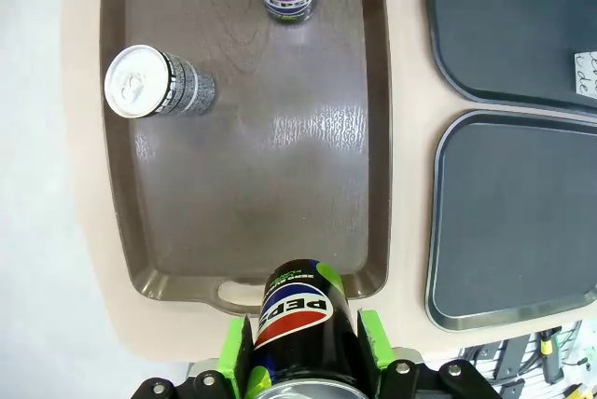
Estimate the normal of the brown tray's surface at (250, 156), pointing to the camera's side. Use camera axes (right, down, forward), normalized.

x=-0.03, y=0.25, z=-0.97

